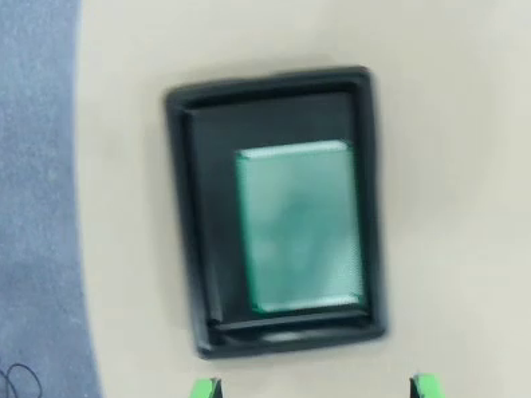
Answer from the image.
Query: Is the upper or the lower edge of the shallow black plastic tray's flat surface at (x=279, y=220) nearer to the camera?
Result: upper
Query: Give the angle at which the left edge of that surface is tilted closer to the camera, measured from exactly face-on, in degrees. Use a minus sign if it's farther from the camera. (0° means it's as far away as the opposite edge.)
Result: -2
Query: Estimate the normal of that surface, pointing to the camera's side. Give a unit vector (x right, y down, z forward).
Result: x=-0.06, y=0.12, z=-0.99
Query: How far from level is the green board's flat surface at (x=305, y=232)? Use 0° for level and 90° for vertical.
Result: 1°
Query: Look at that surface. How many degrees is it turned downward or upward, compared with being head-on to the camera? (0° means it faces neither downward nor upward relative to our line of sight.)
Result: 11° down
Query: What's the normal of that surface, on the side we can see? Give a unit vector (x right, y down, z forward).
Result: x=-0.06, y=0.12, z=-0.99
